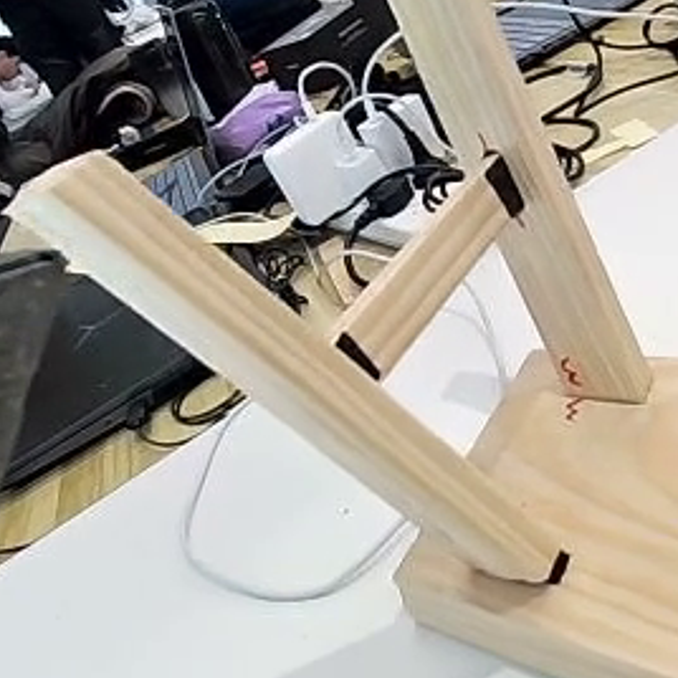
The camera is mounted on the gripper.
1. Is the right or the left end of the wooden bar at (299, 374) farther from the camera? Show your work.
Ends: right (552, 582); left (46, 167)
Axis, left to right (right, down, forward): x=0.64, y=0.57, z=0.52
Result: The right end
